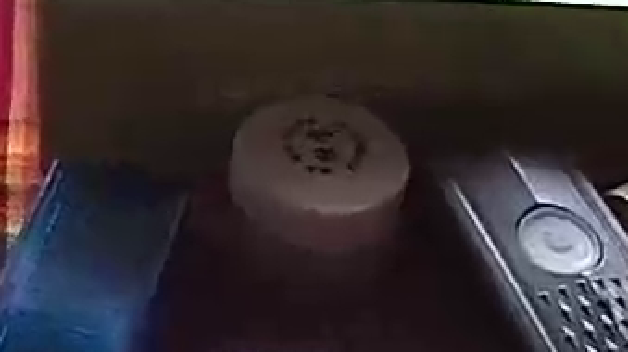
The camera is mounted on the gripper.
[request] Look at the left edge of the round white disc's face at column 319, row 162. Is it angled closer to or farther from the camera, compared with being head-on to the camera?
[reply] closer to the camera
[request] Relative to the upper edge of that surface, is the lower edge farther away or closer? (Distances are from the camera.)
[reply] closer
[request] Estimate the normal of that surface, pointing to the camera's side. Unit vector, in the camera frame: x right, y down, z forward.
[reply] (0.14, -0.70, -0.70)
